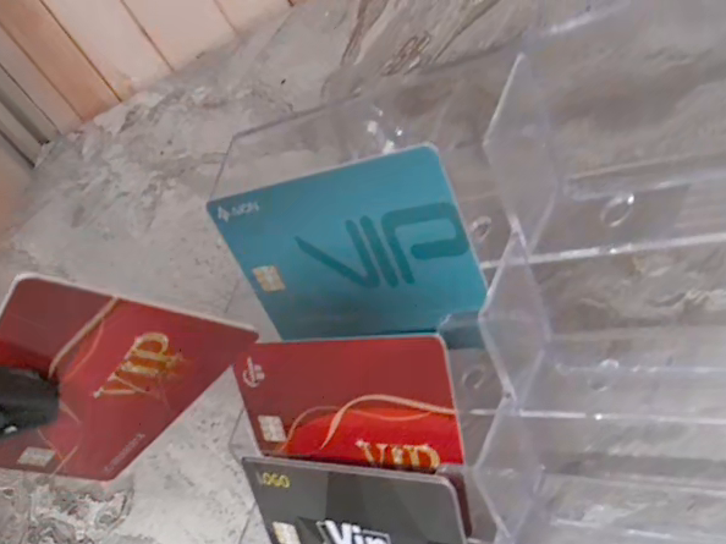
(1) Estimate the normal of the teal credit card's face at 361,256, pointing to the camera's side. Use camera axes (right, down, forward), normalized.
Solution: (-0.54, 0.57, -0.62)
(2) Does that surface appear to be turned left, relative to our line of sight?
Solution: Yes.
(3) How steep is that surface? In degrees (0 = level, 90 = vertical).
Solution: 74 degrees.
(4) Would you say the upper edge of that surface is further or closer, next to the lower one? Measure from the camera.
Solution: Closer.
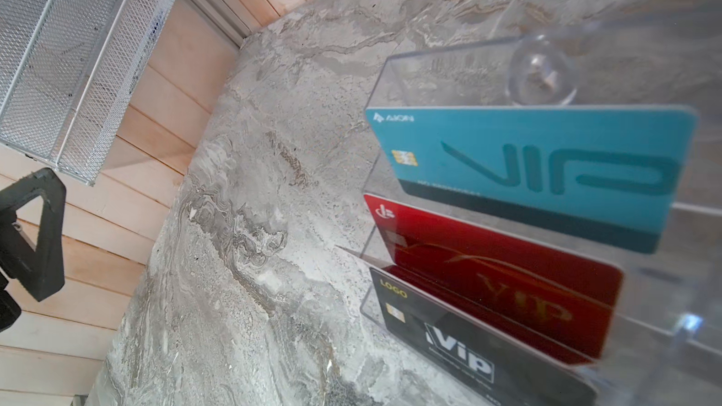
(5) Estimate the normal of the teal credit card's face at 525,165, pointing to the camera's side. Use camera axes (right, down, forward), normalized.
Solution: (-0.58, 0.69, -0.43)
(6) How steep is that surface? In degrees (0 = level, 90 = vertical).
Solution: 72 degrees.
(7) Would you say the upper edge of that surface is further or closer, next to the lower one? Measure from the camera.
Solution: Closer.
